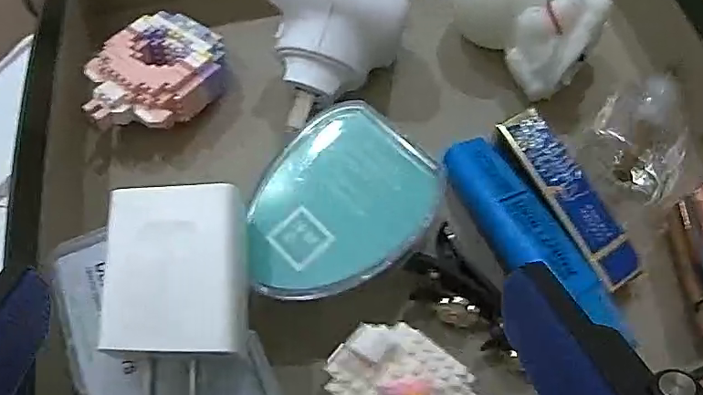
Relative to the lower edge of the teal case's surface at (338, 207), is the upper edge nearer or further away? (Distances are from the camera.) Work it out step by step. Normal (right, down, forward): (-0.01, -0.30, -0.95)
Result: further away
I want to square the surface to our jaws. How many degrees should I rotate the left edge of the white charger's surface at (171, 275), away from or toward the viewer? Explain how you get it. Normal (right, down, forward): (0.03, -0.41, -0.91)
Line between the fingertips: (0.99, -0.01, 0.16)
Result: turn it 6 deg toward the viewer
